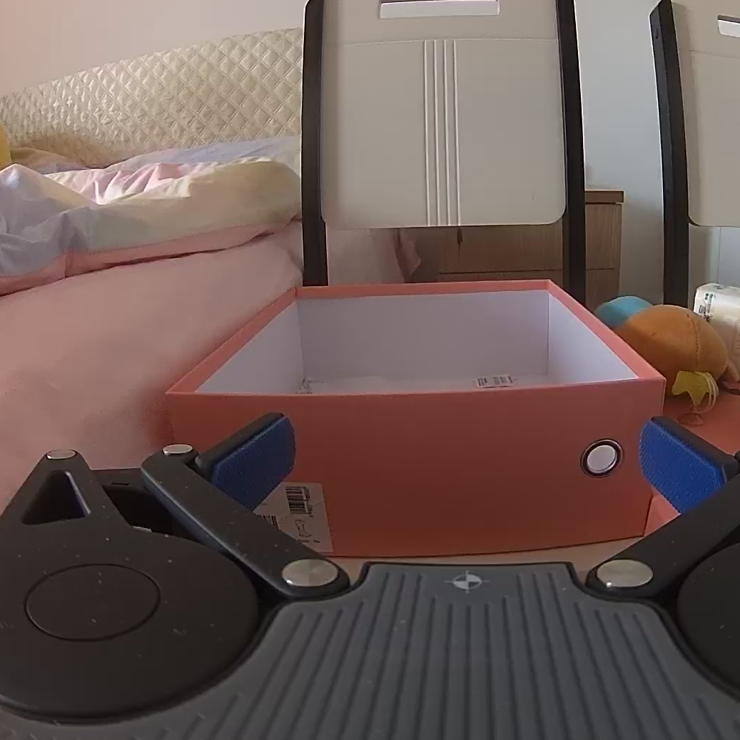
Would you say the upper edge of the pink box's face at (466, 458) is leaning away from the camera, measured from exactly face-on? no
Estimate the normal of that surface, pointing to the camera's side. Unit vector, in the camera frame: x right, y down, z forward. (-0.10, 0.33, -0.94)
